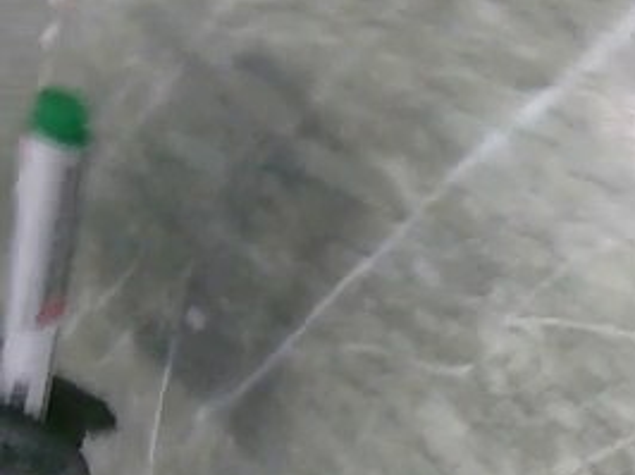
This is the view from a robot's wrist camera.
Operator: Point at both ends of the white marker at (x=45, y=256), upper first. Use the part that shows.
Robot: (x=68, y=92) and (x=21, y=414)
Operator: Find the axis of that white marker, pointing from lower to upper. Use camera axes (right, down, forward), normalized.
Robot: (0.29, -0.76, -0.58)
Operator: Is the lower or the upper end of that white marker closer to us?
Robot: upper
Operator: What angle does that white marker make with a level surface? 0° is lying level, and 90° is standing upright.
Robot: 4°
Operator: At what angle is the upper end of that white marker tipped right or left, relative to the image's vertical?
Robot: 8° right
